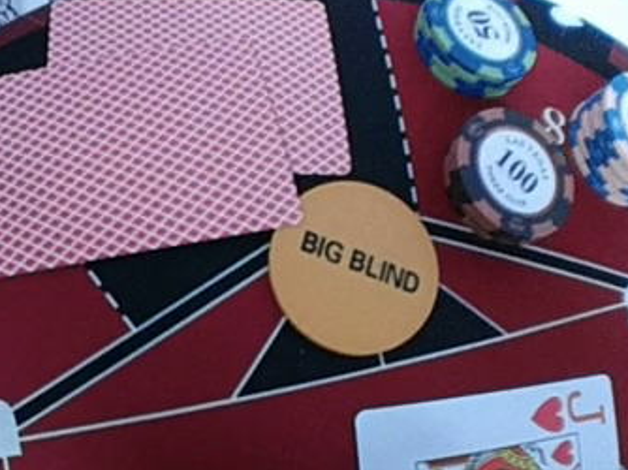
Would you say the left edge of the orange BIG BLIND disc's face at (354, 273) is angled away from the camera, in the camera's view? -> No.
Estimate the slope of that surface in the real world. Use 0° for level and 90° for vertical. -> 2 degrees.
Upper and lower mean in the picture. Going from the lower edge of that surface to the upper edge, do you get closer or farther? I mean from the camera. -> Farther.
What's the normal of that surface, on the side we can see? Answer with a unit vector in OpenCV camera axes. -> [0.23, -0.31, -0.92]
